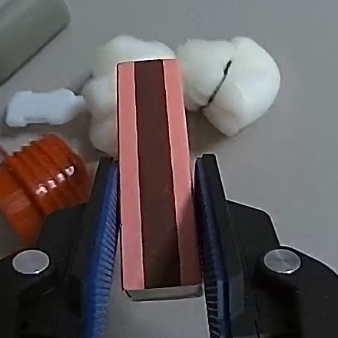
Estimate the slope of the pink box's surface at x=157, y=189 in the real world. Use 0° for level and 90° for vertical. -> 12°.
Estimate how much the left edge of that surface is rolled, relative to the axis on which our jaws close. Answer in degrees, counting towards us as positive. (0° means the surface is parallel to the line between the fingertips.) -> -3
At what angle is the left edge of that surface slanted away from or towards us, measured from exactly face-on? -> Away from us by 3°.
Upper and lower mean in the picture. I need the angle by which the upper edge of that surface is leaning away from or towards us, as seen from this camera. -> Away from us by 23°.
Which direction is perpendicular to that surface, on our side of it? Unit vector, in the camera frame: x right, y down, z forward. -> (-0.03, -0.44, -0.90)
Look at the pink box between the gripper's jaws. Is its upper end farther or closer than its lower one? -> Farther.
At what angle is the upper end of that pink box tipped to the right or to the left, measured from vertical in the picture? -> To the left by 6°.
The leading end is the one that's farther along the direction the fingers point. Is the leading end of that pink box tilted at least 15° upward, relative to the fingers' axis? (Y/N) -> Y
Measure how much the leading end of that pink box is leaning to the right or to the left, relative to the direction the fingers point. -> To the left by 6°.
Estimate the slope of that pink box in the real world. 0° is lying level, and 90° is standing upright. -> 2°.
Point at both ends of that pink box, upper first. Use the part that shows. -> x=144, y=59 and x=167, y=299
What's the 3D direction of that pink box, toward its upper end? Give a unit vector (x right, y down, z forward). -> (-0.10, -0.89, 0.44)
